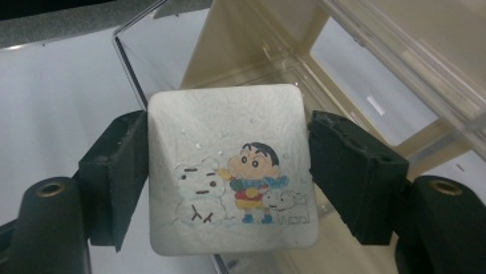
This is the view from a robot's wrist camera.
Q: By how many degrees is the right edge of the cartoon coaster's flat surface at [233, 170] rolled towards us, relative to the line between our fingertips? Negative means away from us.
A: 2
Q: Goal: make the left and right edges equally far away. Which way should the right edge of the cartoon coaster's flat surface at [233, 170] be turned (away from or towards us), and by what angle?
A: turn it 4 degrees towards us
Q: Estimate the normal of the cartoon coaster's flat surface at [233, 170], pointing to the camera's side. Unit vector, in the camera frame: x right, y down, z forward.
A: x=0.10, y=-0.20, z=-0.98
